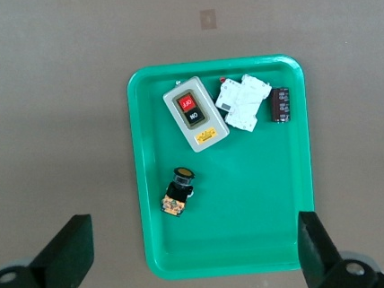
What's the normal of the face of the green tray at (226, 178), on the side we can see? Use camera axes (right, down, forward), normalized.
x=-0.09, y=0.24, z=-0.97

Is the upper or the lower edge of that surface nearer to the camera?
the upper edge

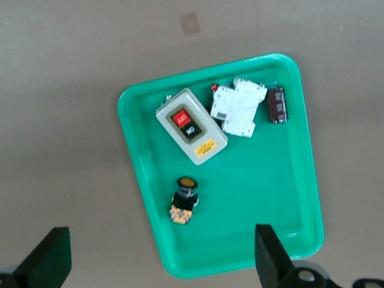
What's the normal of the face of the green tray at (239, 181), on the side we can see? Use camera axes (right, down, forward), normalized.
x=0.00, y=0.34, z=-0.94

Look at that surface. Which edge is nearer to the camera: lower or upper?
the upper edge

